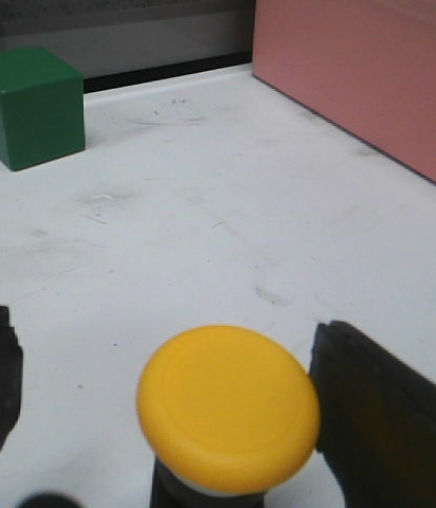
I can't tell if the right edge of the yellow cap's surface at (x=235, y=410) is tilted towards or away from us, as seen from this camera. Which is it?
away
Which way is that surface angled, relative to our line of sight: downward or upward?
up
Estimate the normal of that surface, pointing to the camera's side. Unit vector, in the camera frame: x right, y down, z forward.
x=0.12, y=-0.72, z=-0.68
